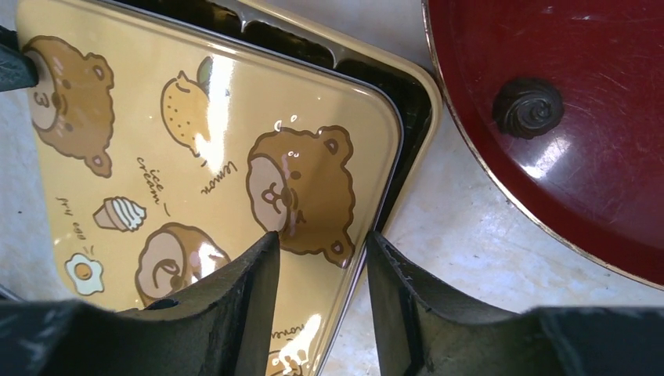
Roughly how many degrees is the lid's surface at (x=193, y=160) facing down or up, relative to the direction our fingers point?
up by 29 deg
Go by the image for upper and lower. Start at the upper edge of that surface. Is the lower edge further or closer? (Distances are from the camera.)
further
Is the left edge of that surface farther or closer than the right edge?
farther
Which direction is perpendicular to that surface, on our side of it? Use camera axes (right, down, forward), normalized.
[-0.26, 0.34, -0.91]
